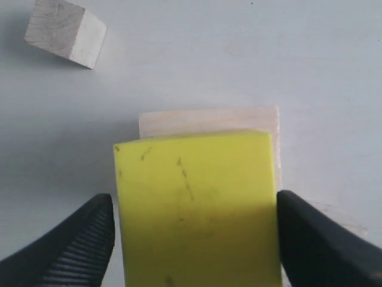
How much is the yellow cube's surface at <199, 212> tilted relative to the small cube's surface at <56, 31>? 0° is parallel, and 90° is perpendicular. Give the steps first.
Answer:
Normal (right, down, forward): x=-0.09, y=0.05, z=-0.99
Other normal: x=-0.08, y=0.11, z=-0.99
Result: 4°.
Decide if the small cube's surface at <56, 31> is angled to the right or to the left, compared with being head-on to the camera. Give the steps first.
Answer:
Normal (right, down, forward): x=-0.08, y=0.11, z=-0.99
Result: To the left.
